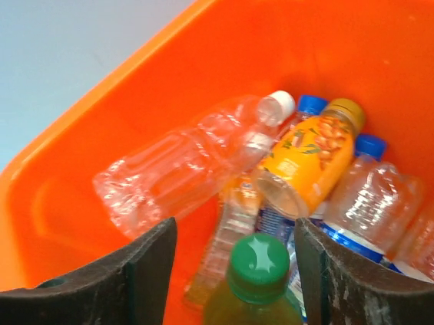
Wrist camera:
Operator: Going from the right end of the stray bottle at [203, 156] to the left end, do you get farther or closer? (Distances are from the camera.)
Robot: closer
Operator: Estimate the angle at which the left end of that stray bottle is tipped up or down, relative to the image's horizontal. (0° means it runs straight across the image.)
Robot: down by 33 deg
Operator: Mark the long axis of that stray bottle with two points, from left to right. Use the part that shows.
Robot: [109, 217] and [292, 97]
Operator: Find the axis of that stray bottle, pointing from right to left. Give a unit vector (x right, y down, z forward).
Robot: (-0.73, 0.50, -0.46)
